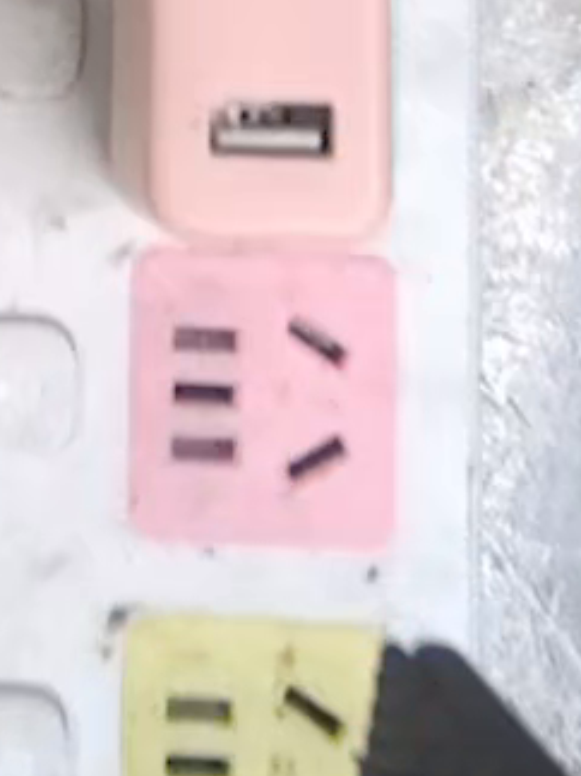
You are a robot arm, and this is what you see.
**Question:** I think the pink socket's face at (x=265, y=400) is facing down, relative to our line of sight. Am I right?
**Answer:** yes

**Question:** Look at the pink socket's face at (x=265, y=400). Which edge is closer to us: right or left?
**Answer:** the left edge

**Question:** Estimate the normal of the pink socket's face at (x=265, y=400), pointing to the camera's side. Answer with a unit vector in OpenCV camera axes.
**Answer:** [0.19, 0.21, -0.96]

